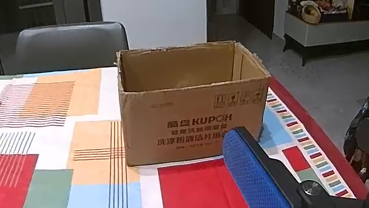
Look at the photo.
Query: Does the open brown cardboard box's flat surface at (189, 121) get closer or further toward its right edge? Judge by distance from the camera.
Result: further
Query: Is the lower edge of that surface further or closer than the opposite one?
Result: further
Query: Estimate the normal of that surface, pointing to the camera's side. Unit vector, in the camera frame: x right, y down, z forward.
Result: [0.20, 0.57, -0.79]
